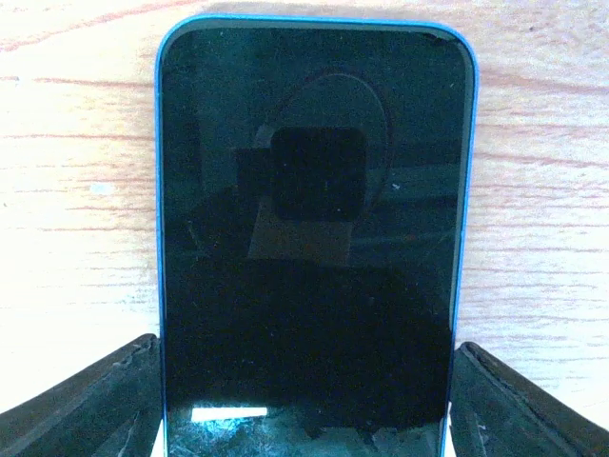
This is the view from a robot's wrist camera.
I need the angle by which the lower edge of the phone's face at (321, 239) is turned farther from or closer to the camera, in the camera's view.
Farther by 9°.

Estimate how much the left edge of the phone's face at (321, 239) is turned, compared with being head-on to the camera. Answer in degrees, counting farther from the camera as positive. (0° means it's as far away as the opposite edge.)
-5

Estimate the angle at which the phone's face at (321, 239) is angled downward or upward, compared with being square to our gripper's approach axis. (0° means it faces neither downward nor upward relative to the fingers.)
Up by 20°.

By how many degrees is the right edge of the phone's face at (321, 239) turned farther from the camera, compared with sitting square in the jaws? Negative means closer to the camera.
3

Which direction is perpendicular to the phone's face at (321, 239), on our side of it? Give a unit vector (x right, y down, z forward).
(0.04, 0.13, -0.99)

